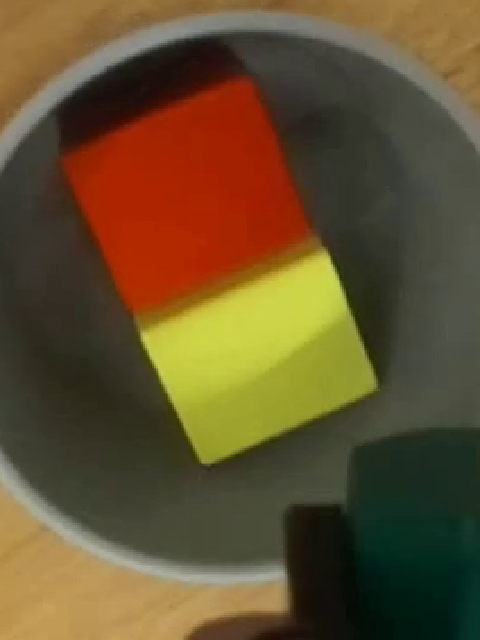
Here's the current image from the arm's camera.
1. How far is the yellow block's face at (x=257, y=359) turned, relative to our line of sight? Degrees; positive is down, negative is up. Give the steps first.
Normal (right, down, forward): [0.15, 0.40, -0.91]
Result: 25
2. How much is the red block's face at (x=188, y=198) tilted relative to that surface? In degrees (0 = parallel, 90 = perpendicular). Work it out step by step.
Normal (right, down, forward): [0.11, 0.33, -0.94]
Other normal: [0.15, 0.40, -0.91]
Result: 5°
